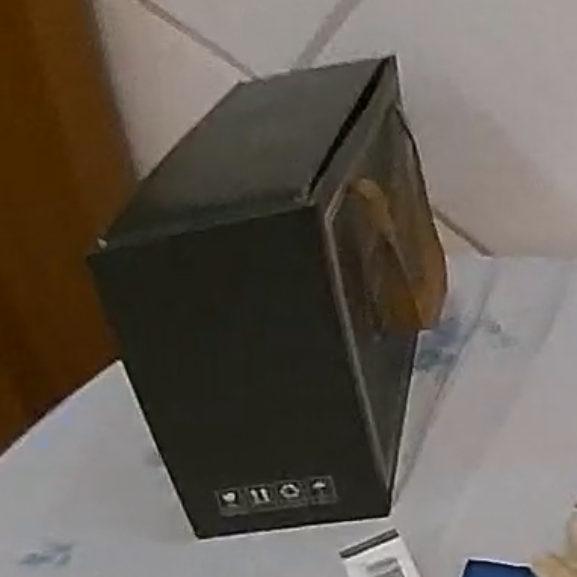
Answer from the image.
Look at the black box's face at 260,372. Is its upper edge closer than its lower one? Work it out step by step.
Normal (right, down, forward): [-0.13, 0.44, -0.89]
Result: yep
